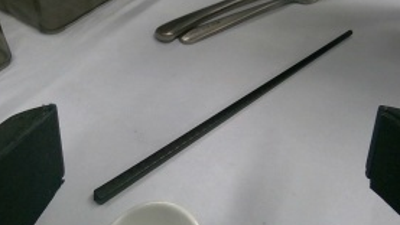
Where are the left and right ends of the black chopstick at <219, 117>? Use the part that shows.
<93, 199> and <351, 31>
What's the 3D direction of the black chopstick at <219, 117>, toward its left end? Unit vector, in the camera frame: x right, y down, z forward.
(-0.73, 0.45, -0.51)
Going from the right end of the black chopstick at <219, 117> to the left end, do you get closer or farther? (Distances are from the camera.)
closer
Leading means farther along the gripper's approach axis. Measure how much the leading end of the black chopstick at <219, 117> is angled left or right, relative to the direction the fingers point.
right by 51°
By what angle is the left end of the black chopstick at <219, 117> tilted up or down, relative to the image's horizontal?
down by 33°
